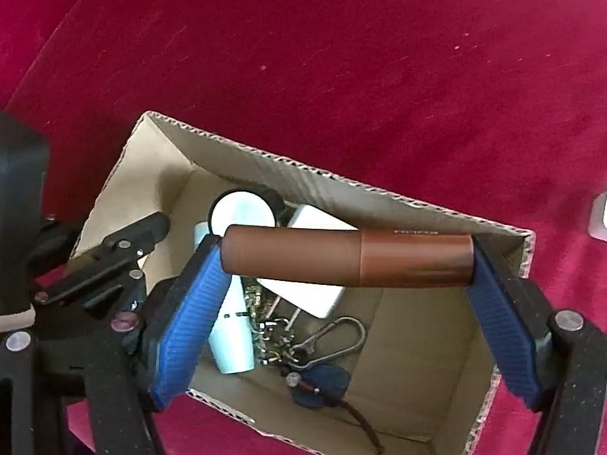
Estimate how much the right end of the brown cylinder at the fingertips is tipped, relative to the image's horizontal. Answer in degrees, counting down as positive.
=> 3
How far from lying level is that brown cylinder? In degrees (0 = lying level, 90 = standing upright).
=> 5°
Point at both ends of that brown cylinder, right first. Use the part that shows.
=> <475, 261> and <220, 247>
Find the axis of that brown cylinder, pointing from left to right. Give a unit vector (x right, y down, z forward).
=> x=0.99, y=0.07, z=-0.16
